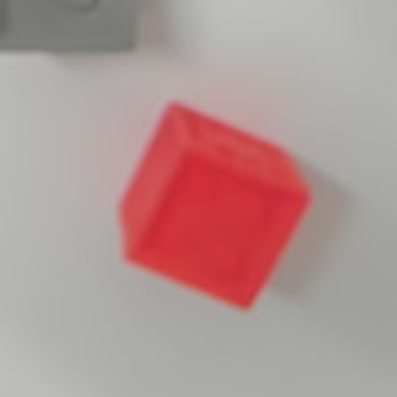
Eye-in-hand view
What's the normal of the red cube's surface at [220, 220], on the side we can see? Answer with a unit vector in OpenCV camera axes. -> x=0.13, y=0.33, z=-0.94
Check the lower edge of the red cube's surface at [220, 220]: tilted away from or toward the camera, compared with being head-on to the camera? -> Away
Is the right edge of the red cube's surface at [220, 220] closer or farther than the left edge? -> Farther
